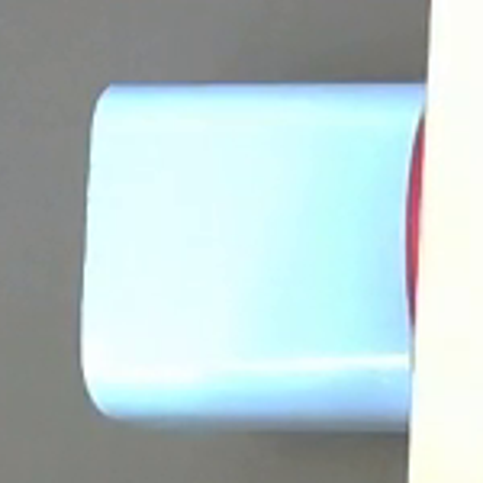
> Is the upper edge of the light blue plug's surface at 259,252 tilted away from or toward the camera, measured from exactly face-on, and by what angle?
away by 14°
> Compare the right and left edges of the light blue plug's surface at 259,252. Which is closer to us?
right
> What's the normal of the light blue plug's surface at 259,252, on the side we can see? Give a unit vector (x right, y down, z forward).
x=-0.38, y=-0.23, z=-0.90
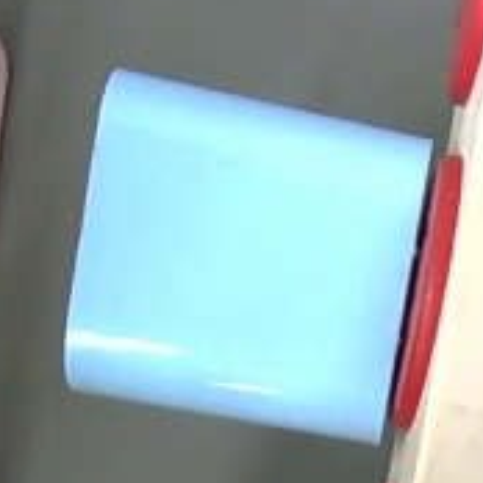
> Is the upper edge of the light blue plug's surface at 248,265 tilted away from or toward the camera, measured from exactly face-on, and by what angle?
away by 6°
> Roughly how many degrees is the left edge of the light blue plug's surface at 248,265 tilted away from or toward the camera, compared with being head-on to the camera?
away by 8°
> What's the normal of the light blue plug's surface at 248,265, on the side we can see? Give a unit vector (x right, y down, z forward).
x=-0.14, y=-0.12, z=-0.98
